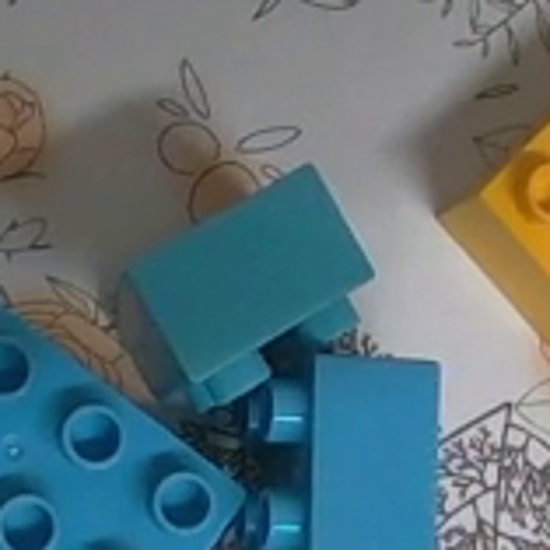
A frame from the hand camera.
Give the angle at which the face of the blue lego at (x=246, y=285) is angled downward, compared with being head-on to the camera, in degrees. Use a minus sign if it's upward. -10
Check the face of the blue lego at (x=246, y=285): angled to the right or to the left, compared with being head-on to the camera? To the right
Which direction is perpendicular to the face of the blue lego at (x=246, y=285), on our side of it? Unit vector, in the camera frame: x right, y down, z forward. (0.22, -0.18, -0.96)
